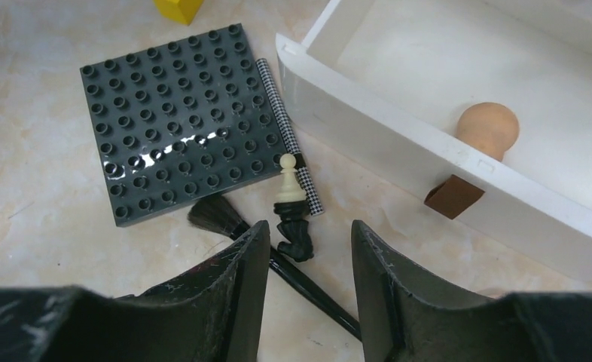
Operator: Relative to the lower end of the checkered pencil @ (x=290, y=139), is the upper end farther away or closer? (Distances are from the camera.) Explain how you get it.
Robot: Ends: upper (x=259, y=59); lower (x=319, y=214)
Axis, lower to upper (right, down, forward): [-0.34, -0.91, 0.23]
Result: farther away
